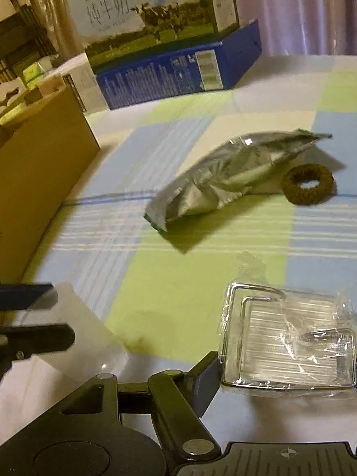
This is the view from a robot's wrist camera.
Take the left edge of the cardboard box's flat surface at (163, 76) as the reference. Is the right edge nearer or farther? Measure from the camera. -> nearer
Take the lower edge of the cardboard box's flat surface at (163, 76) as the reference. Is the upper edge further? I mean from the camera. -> no
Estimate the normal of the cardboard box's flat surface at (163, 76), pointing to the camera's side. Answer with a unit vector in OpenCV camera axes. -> [-0.36, 0.76, -0.54]
